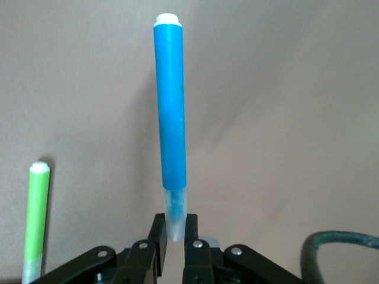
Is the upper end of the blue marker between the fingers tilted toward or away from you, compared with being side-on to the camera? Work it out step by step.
Ends: upper <167, 13>; lower <177, 241>
Axis, lower to upper (right, down, forward): (-0.02, -0.96, -0.27)
Result: toward

